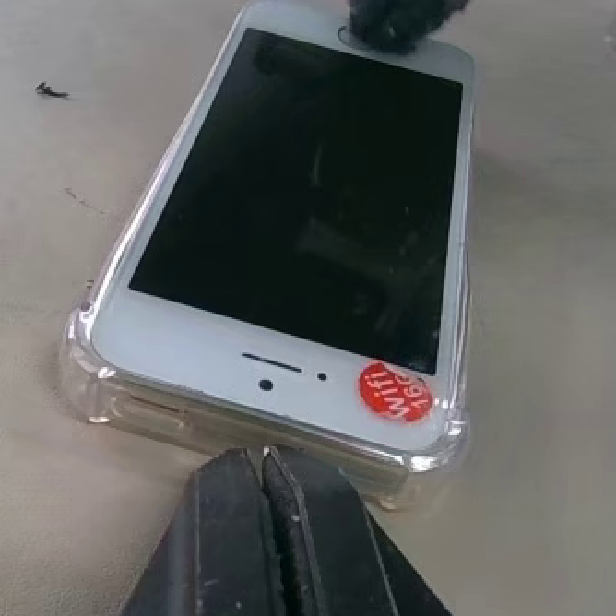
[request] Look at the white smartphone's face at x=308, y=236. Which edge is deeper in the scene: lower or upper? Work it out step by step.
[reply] Normal (right, down, forward): [0.25, -0.64, -0.73]
Result: the upper edge
